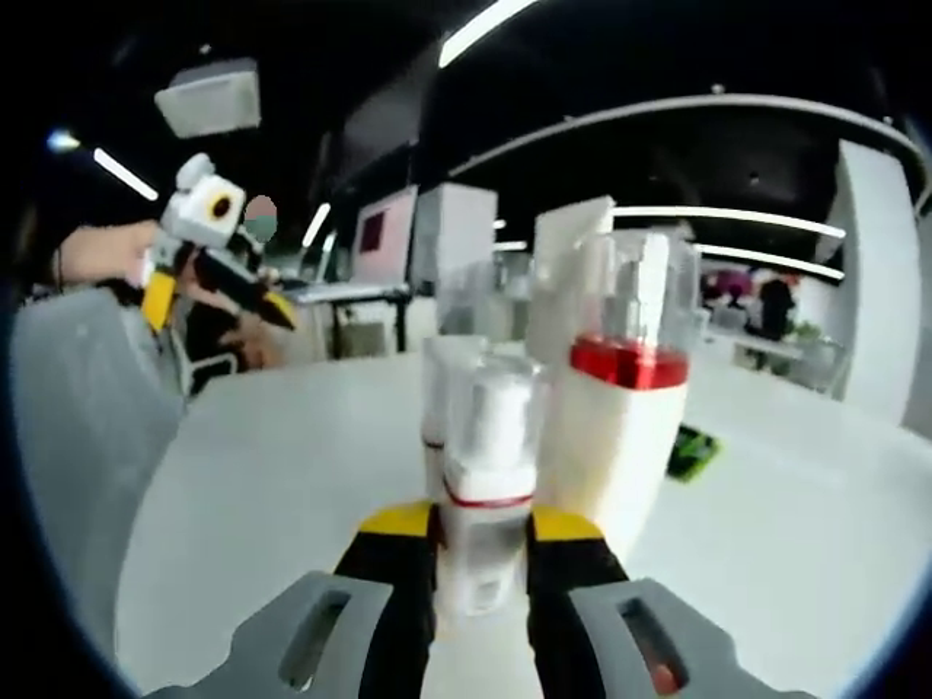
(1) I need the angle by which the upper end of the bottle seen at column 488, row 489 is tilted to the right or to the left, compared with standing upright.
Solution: right by 1°
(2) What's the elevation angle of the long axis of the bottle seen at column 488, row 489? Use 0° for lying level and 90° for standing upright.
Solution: 87°
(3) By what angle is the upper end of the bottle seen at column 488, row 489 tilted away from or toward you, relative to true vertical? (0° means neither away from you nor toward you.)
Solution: away by 3°
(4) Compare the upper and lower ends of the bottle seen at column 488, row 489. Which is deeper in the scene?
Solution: lower
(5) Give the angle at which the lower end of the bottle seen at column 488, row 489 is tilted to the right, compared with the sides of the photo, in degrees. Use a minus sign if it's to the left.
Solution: -5
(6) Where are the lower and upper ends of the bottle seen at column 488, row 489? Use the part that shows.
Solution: column 474, row 620 and column 500, row 355
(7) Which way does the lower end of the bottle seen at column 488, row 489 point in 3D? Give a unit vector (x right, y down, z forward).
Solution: x=-0.06, y=0.98, z=0.16
